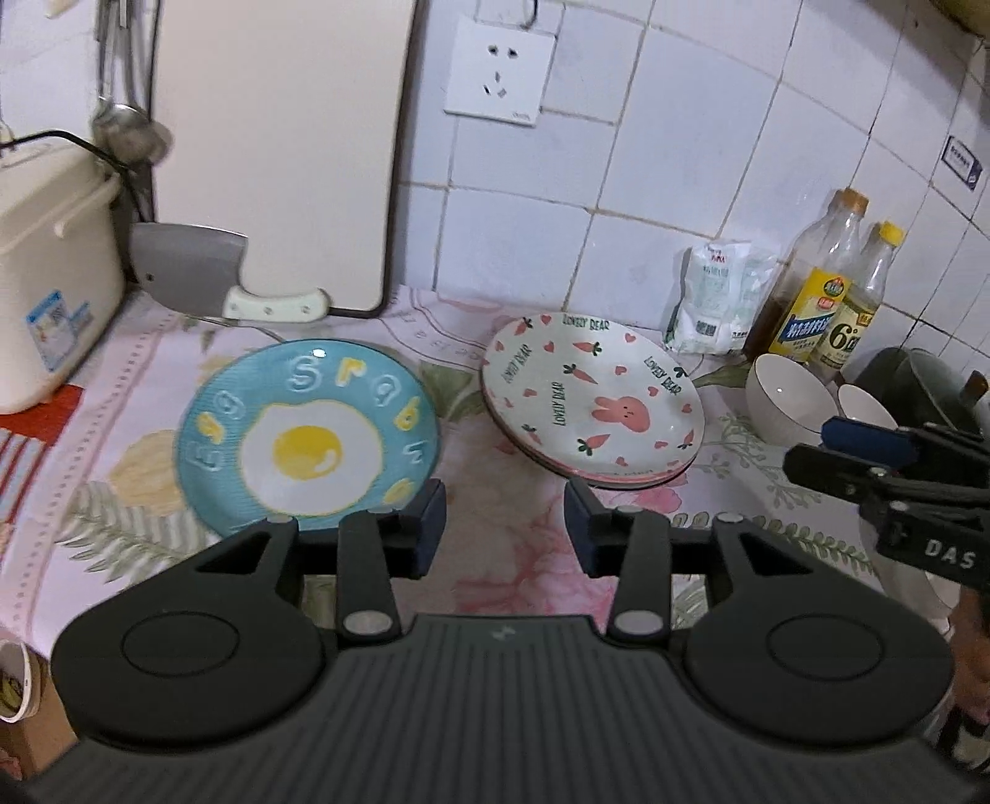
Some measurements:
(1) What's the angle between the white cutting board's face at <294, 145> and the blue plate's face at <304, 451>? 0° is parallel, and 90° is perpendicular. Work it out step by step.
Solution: Normal (right, down, forward): (0.03, 0.62, -0.78)
Other normal: (0.19, -0.66, -0.73)
Result: 80°
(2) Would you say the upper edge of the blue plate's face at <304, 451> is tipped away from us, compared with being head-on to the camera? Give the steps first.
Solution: Normal (right, down, forward): (0.19, -0.66, -0.73)
Result: yes
